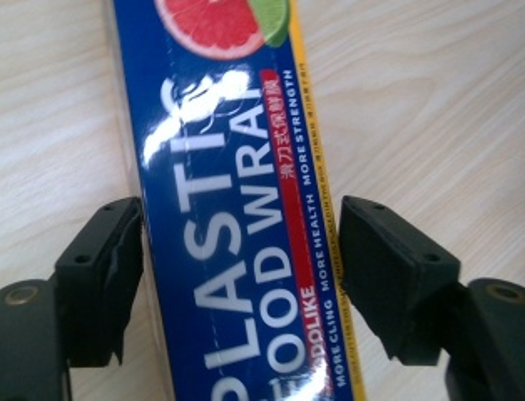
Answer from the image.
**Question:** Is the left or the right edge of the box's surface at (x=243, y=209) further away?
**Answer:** Right.

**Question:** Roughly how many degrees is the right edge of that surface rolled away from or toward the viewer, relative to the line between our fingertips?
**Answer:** 10 deg away.

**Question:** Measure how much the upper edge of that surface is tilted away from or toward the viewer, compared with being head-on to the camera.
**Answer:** 5 deg away.

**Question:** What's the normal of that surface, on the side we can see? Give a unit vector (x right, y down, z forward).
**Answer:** (0.32, -0.11, -0.94)

